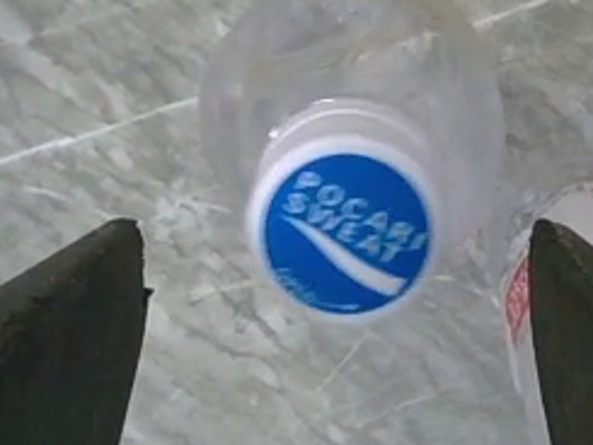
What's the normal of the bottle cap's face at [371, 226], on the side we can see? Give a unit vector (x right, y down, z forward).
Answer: [-0.18, 0.30, -0.94]
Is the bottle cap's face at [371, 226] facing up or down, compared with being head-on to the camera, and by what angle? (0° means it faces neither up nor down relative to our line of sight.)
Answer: 18° down
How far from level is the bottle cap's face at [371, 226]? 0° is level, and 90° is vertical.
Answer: 8°
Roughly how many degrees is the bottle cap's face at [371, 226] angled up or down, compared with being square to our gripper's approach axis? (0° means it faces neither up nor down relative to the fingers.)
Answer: 38° up
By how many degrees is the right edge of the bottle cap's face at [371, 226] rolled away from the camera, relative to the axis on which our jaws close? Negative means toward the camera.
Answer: -6
